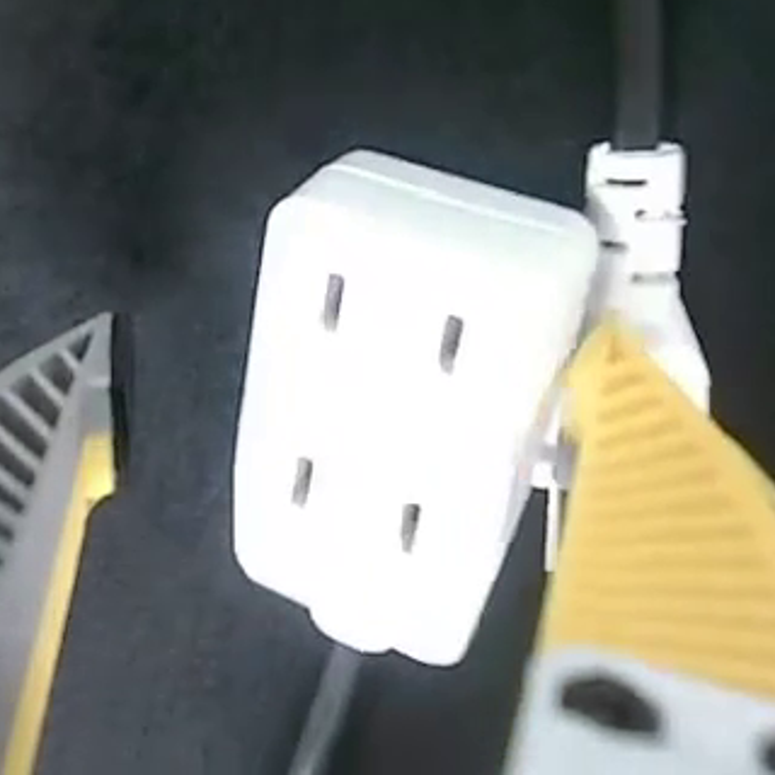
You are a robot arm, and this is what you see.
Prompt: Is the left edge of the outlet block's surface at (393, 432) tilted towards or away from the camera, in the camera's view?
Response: away

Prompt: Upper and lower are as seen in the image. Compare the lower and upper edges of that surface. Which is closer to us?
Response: upper

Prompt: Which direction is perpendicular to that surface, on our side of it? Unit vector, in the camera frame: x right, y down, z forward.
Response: [-0.23, 0.42, -0.88]

